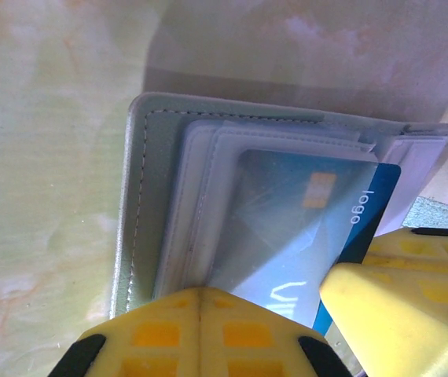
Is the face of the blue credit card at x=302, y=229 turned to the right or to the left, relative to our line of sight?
To the right
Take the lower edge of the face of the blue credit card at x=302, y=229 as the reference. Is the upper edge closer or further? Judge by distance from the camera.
Closer
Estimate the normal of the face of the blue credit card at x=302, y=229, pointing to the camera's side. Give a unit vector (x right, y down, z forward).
x=0.25, y=0.43, z=-0.87
